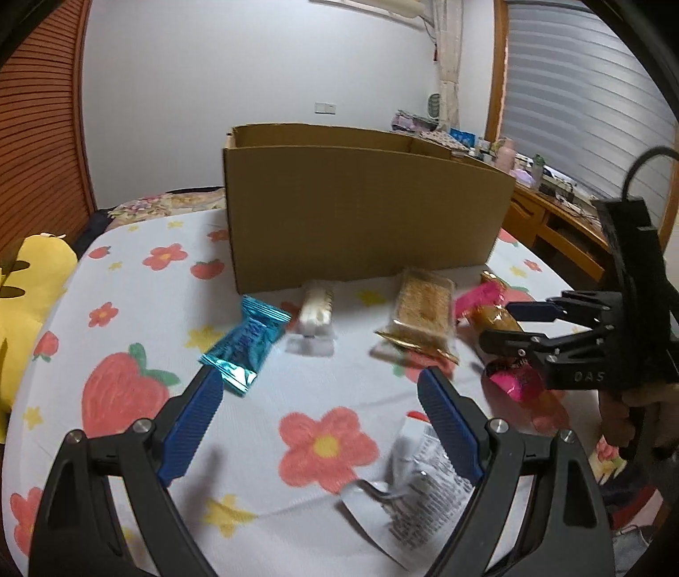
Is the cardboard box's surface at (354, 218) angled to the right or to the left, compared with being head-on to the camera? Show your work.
Normal (right, down, forward): (0.34, 0.64, -0.69)
Result: to the right
